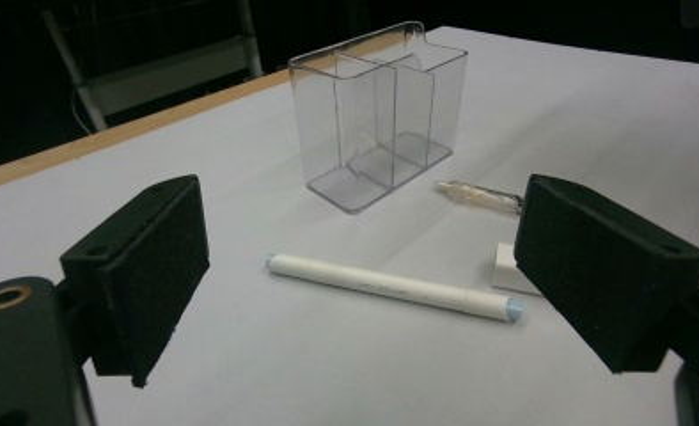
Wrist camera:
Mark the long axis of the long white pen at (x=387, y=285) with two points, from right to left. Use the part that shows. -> (x=521, y=310) and (x=267, y=261)
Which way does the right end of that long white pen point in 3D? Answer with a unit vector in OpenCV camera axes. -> [0.95, 0.14, -0.26]
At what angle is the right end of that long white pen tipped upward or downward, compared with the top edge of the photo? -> downward by 11 degrees
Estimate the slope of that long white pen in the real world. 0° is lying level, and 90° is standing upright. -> 0 degrees
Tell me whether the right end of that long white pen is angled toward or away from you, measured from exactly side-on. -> toward me
